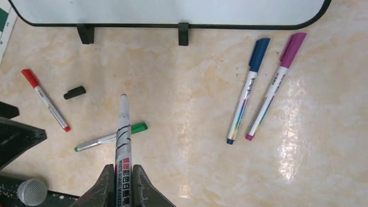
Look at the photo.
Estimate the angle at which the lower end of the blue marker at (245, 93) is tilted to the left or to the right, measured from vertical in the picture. left by 18°
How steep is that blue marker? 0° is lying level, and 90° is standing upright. 0°
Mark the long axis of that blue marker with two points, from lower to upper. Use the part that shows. (228, 144) and (264, 37)
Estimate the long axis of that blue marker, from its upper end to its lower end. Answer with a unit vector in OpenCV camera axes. (-0.25, 0.96, 0.10)
